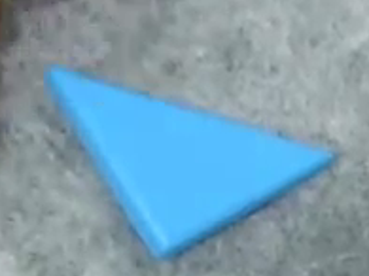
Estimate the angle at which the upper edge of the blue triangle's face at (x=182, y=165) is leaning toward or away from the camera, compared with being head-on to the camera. away from the camera by 21 deg
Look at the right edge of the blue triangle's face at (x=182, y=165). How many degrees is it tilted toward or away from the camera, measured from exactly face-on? away from the camera by 8 deg
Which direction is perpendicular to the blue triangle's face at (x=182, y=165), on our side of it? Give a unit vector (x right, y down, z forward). x=0.13, y=-0.38, z=-0.92
